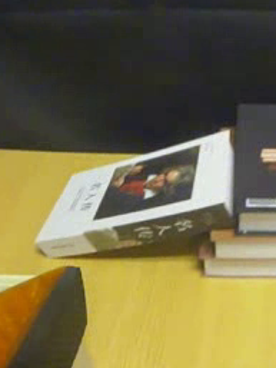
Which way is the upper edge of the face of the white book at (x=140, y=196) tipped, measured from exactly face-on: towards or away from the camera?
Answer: away
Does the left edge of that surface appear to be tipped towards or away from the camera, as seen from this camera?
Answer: away
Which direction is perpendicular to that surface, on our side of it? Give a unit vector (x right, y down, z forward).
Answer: x=-0.46, y=-0.75, z=-0.48
